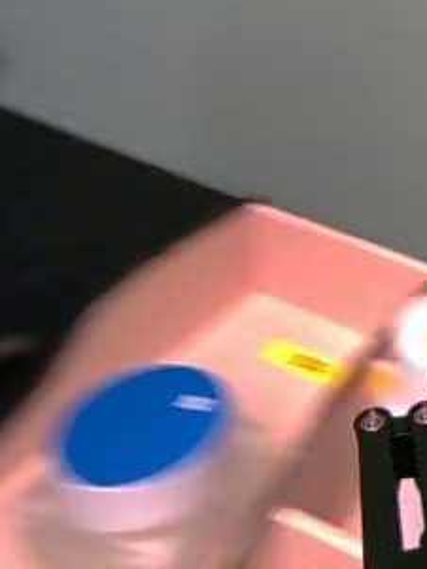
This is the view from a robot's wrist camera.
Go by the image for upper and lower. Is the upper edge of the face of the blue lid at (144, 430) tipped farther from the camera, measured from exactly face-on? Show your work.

Normal (right, down, forward): (-0.19, -0.63, -0.75)
Result: yes

